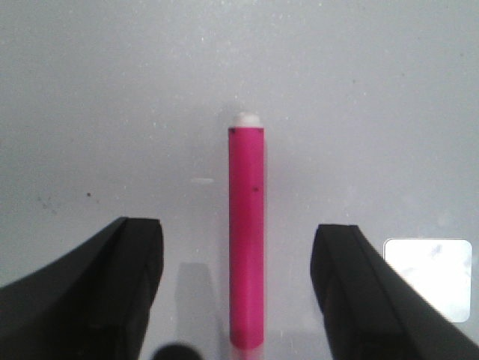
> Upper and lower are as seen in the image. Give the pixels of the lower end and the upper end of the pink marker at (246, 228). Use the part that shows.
(246, 359) and (246, 113)
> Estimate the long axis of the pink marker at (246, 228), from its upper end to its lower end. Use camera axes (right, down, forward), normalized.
[0.00, 1.00, 0.10]
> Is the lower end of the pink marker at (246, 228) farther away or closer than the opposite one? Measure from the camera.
farther away
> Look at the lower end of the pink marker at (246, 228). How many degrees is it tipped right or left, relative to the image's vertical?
0°
